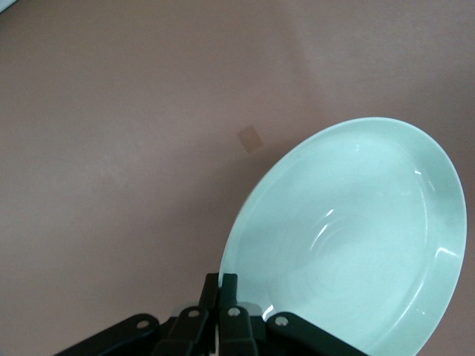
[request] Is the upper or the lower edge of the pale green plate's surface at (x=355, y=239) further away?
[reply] The lower edge
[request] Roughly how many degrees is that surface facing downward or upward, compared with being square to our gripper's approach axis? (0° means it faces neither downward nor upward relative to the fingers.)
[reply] 9° downward
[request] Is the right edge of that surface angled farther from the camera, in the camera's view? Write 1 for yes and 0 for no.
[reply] 1
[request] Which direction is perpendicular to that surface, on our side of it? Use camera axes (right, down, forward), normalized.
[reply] x=0.24, y=0.22, z=-0.95
